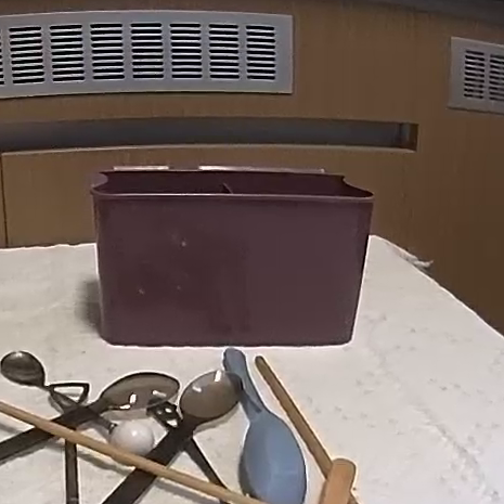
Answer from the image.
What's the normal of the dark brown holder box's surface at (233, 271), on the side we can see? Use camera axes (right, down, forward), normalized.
[0.18, 0.33, -0.93]
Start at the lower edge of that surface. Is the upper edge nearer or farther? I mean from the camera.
nearer
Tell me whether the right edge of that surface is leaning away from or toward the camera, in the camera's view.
away
